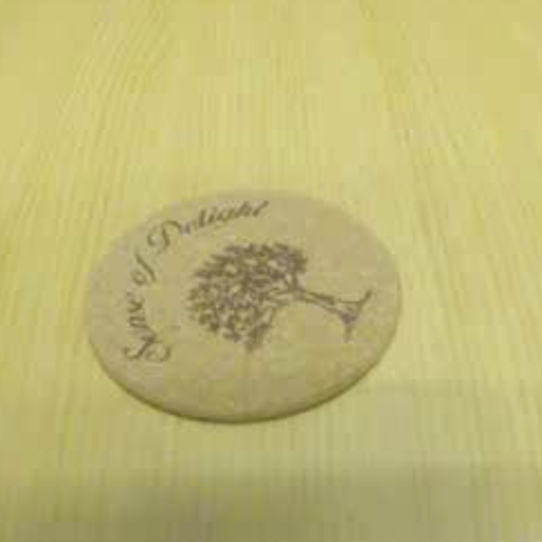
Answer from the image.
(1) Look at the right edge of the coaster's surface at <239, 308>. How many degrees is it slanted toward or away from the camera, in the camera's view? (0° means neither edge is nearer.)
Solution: 5° toward.
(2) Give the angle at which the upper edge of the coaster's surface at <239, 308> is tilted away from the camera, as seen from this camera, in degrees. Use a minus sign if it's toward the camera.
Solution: 40
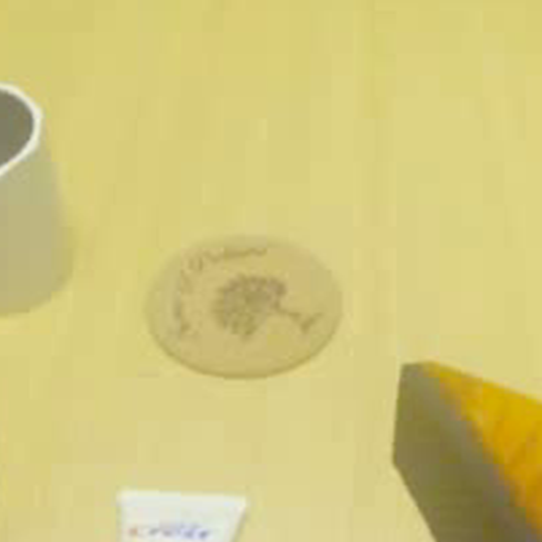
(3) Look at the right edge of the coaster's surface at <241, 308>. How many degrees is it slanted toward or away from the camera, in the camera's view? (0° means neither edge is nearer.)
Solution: 0°.
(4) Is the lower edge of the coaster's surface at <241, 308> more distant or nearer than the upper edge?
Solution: Nearer.
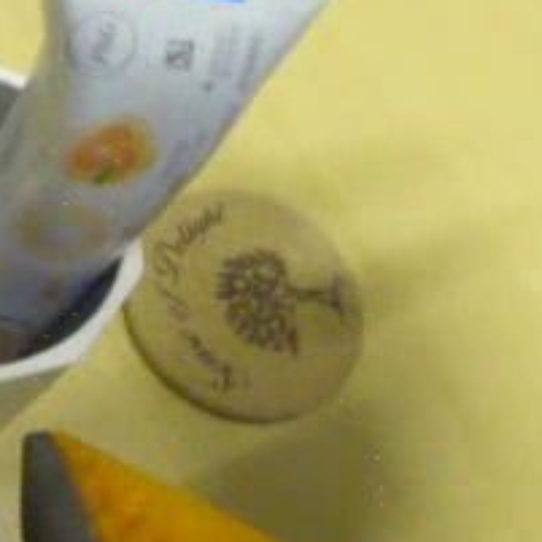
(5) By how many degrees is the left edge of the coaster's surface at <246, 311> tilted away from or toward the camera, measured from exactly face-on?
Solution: 31° toward.
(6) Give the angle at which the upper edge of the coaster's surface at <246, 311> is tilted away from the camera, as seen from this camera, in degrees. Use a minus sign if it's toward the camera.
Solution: 25
